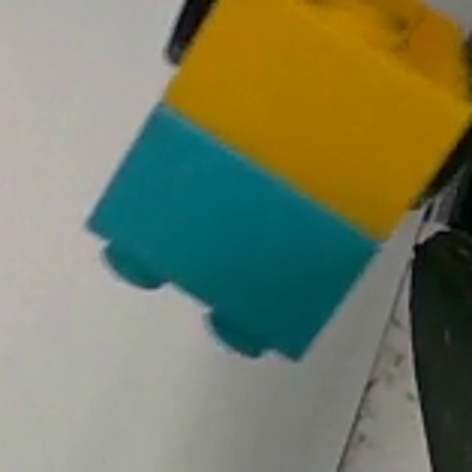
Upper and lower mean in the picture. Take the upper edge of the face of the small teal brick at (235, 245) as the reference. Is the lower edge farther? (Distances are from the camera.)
yes
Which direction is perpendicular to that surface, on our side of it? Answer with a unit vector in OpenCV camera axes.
x=-0.18, y=0.37, z=-0.91
